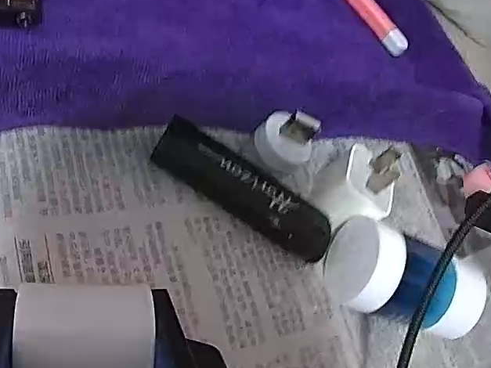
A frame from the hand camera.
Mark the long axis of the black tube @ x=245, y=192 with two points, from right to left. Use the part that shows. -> x=330, y=248 and x=159, y=138
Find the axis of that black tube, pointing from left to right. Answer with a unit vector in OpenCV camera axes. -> [0.83, 0.52, 0.21]
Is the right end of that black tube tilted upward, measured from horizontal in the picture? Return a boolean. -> false
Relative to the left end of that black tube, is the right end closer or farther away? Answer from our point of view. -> farther away
